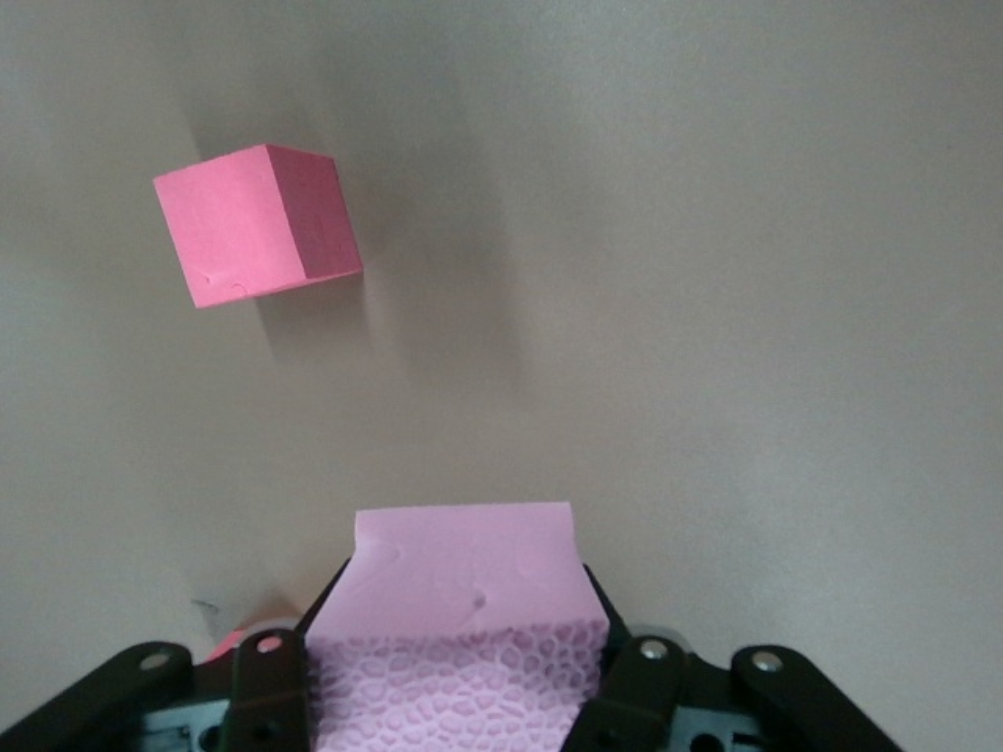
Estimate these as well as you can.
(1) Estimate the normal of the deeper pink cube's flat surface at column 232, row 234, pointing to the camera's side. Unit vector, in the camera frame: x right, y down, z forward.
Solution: (-0.19, 0.23, -0.96)
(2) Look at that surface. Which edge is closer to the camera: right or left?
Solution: Right.
